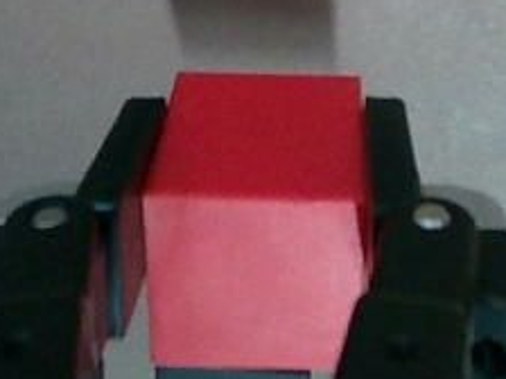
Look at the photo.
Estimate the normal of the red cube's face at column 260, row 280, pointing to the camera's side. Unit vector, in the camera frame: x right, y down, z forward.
(-0.14, 0.53, -0.84)

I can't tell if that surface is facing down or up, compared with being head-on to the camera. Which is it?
down

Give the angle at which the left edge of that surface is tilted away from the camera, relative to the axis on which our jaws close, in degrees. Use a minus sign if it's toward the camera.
4

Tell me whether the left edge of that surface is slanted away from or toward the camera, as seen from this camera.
away

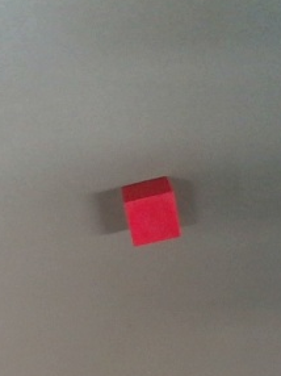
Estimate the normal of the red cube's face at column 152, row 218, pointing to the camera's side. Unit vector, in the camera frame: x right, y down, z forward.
(0.03, 0.28, -0.96)

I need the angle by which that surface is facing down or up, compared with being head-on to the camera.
20 degrees down

